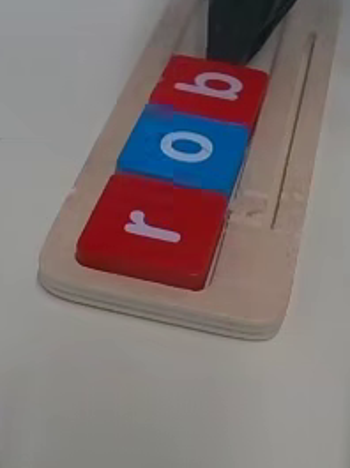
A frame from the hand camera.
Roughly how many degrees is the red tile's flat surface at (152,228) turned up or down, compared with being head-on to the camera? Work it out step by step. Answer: Normal (right, down, forward): x=0.06, y=-0.72, z=-0.69
Result: 47° up
